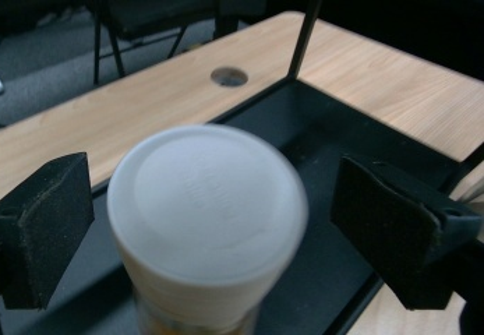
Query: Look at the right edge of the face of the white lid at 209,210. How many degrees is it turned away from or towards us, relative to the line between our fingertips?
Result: 1 degree away
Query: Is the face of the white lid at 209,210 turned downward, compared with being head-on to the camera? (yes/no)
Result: No
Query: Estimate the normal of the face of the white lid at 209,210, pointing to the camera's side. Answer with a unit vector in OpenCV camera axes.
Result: [0.16, -0.66, -0.74]
